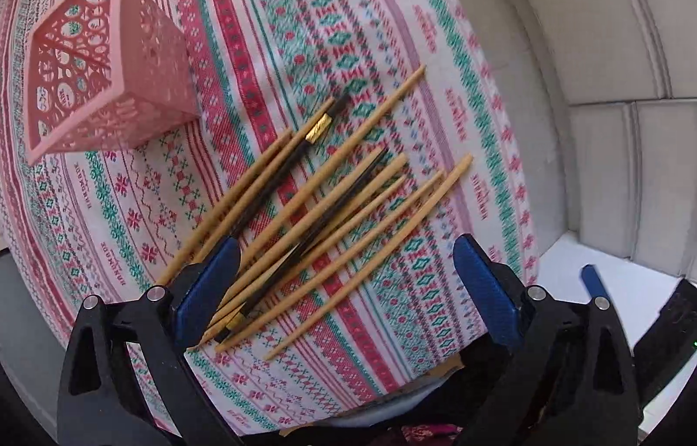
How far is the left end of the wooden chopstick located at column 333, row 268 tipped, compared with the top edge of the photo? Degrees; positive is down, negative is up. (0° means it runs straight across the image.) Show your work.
Ends: left column 216, row 351; right column 442, row 171
Result: 39
